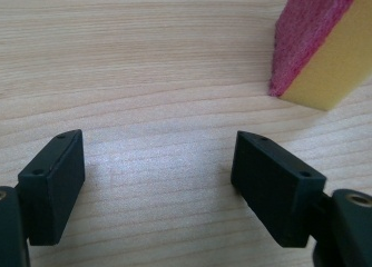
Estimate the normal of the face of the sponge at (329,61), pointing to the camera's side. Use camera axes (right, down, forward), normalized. (-0.25, 0.81, -0.53)
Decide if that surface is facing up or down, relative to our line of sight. Down.
